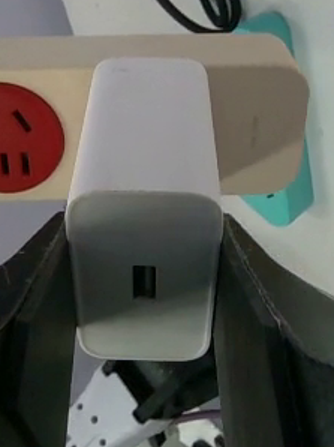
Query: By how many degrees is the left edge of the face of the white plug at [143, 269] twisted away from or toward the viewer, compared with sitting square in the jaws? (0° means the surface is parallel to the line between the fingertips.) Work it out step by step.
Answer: Normal (right, down, forward): [0.02, 0.60, -0.80]
Line between the fingertips: [1.00, 0.00, 0.02]
Result: 0 deg
